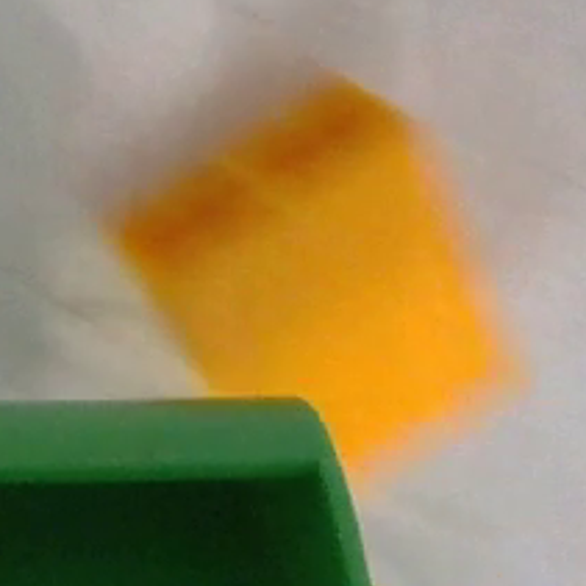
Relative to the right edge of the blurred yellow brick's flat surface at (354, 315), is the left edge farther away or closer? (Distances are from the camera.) Closer
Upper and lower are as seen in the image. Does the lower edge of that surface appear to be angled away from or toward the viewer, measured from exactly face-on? Away
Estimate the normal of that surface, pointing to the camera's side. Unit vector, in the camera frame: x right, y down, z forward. (0.42, 0.43, -0.80)
